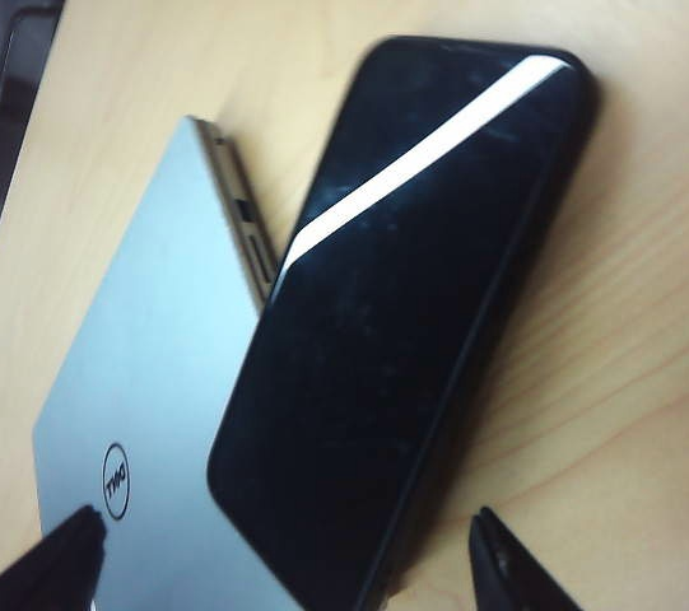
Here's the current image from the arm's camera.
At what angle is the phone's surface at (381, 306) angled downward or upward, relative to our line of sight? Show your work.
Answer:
Normal (right, down, forward): x=-0.66, y=-0.14, z=-0.73
Result: Up by 10 degrees
